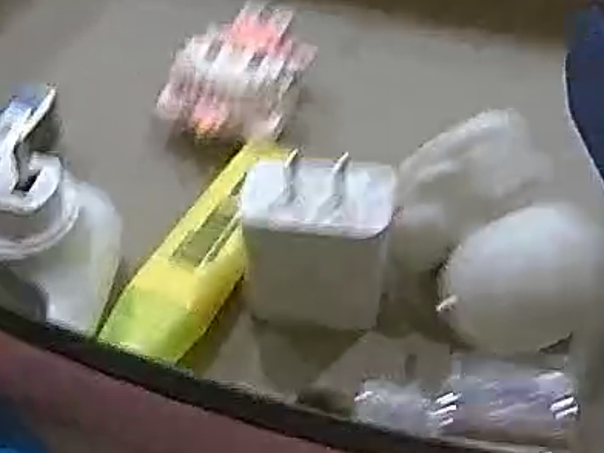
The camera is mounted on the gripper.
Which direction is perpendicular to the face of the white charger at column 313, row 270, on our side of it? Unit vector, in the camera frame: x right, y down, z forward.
x=-0.16, y=0.76, z=-0.62

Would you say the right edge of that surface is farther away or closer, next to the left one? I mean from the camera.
closer

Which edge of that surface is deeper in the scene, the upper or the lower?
the lower edge

